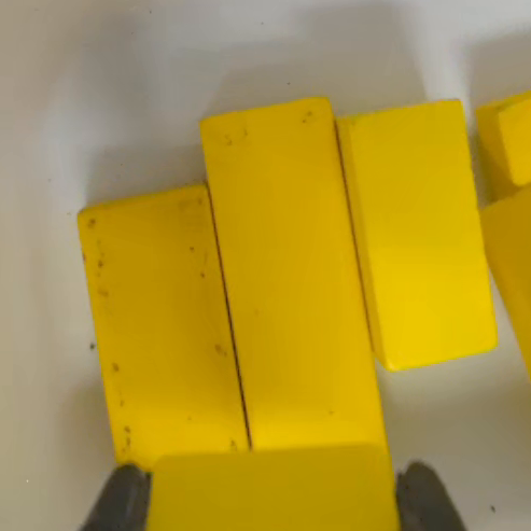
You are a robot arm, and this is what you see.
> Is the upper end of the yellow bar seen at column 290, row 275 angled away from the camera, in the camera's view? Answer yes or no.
no
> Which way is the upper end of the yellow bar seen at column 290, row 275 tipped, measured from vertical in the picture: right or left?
left
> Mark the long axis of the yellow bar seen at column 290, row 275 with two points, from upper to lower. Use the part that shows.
column 264, row 106 and column 318, row 463
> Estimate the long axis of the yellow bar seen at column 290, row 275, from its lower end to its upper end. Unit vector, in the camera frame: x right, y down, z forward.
[-0.16, -0.96, -0.22]
